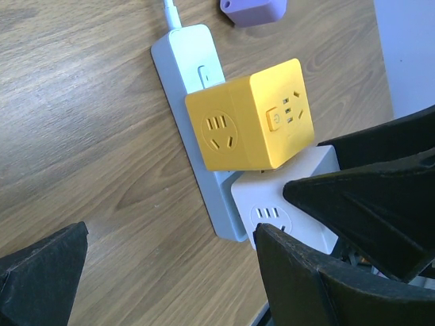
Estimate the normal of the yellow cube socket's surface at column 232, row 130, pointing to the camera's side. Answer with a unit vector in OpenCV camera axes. [-0.62, 0.37, -0.69]
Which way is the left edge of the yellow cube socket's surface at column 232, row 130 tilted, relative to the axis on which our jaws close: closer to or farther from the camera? farther
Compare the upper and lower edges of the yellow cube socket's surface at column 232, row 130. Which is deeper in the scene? lower
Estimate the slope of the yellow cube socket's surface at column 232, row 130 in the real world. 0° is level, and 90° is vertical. 89°
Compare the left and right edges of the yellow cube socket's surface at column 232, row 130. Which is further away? left
